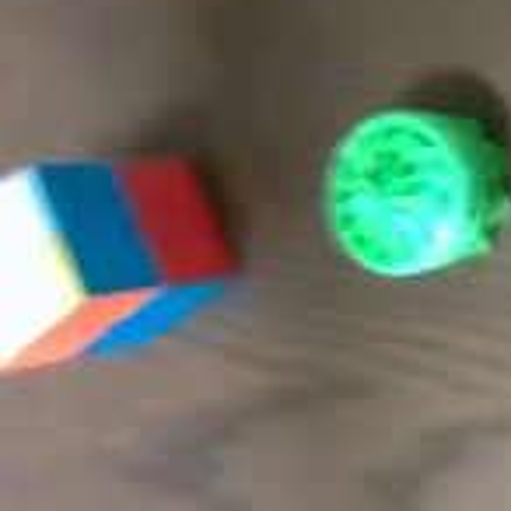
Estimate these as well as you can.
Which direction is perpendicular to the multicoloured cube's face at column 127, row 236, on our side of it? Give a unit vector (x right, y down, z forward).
(0.56, -0.43, -0.71)
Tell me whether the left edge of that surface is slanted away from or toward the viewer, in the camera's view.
Toward the viewer
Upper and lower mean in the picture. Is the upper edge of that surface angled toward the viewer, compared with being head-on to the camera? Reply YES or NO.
NO
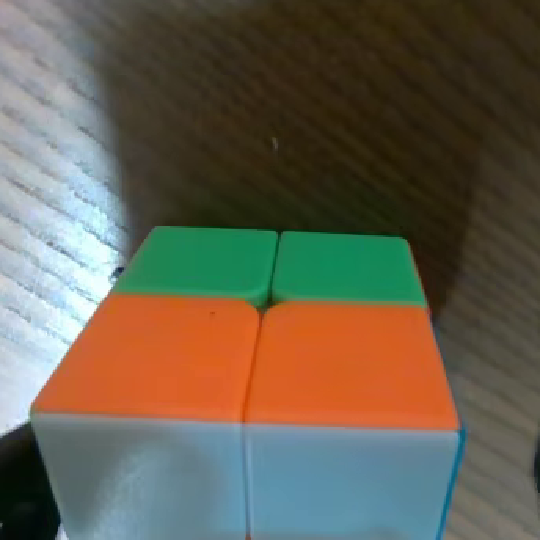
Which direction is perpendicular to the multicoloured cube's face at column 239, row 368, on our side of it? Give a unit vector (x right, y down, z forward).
(-0.05, -0.82, -0.57)
